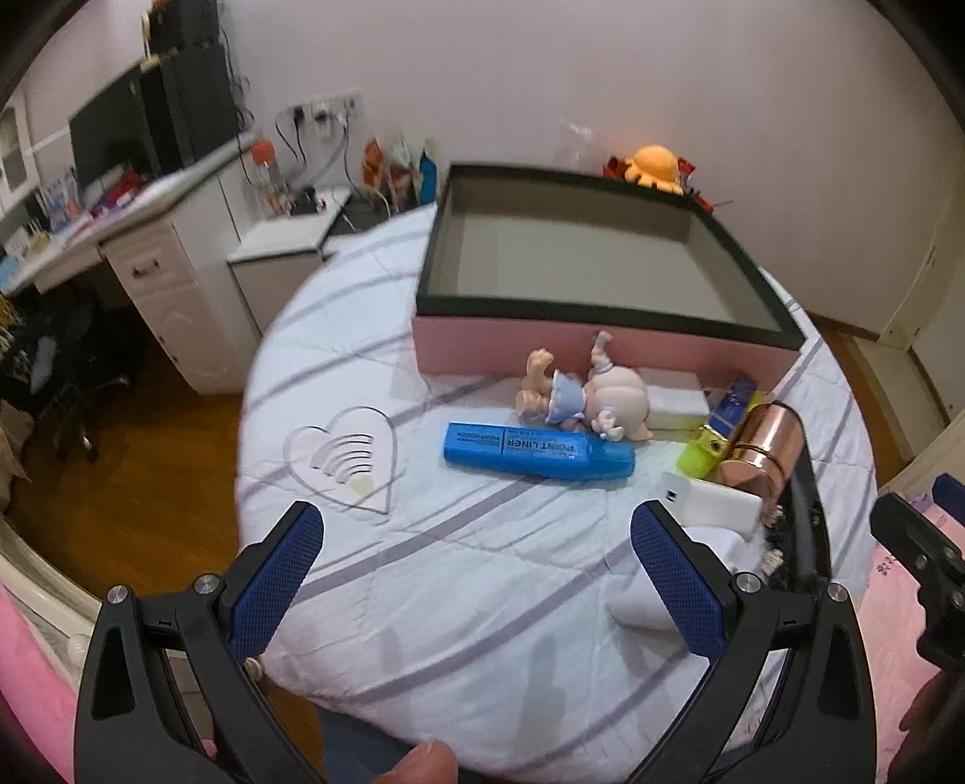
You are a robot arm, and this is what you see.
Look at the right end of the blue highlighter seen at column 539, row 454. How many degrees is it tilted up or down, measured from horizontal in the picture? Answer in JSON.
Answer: {"direction": "down", "degrees": 8}
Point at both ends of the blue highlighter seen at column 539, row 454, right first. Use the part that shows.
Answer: column 635, row 465 and column 443, row 440
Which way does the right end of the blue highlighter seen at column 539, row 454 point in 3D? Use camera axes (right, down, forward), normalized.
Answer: [0.99, 0.13, -0.08]
